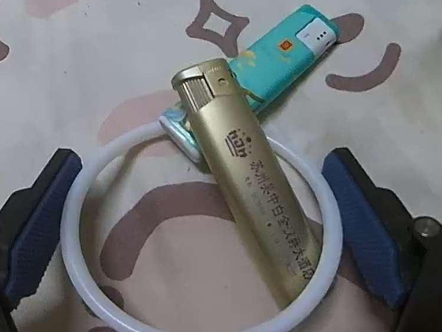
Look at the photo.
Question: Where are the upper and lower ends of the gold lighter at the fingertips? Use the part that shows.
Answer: (193, 64) and (310, 292)

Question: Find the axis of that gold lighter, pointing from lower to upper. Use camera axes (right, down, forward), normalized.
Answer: (-0.44, -0.89, 0.06)

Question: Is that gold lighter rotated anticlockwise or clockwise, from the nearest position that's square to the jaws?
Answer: anticlockwise

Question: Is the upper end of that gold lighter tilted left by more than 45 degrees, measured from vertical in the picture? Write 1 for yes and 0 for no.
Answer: 0

